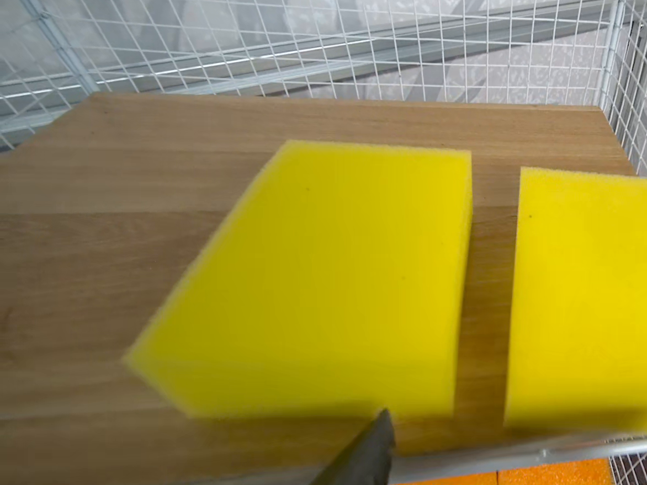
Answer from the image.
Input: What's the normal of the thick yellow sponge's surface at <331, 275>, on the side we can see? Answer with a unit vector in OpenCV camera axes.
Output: [-0.26, -0.68, -0.68]
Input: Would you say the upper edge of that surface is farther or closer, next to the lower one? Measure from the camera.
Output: farther
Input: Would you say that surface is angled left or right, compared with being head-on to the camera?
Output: left
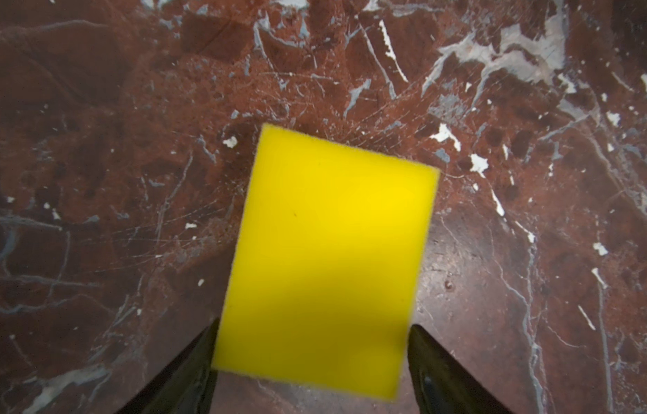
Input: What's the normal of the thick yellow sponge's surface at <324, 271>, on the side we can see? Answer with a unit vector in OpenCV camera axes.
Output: [0.10, -0.03, -0.99]
